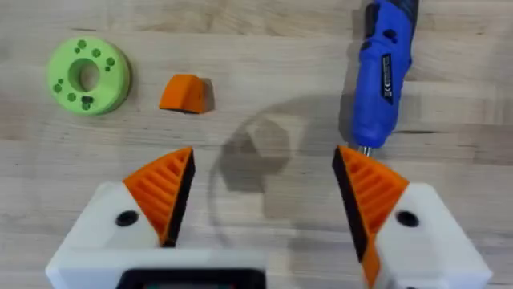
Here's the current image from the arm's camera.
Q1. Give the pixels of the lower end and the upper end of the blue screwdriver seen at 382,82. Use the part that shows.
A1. 368,155 and 397,0

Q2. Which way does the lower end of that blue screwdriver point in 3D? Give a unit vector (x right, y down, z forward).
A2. (-0.19, 0.98, 0.00)

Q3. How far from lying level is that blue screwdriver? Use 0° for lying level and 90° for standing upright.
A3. 3°

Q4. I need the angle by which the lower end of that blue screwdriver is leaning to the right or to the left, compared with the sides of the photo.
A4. left by 11°

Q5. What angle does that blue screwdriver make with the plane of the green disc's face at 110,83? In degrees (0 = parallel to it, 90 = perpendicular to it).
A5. 3°

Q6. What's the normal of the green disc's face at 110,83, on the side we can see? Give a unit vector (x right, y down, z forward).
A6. (-0.05, 0.05, -1.00)

